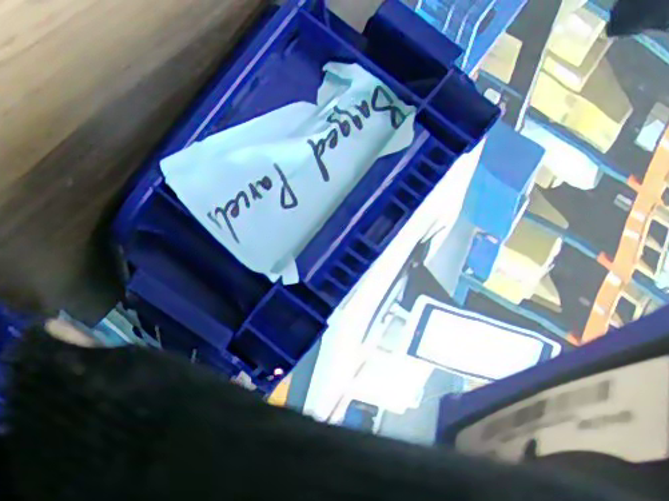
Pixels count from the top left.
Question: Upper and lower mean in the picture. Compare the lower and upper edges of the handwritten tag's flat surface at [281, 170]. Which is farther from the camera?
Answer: upper

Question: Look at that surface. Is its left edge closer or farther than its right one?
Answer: closer

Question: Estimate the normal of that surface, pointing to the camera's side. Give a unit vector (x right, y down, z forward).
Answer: (0.33, -0.24, -0.91)

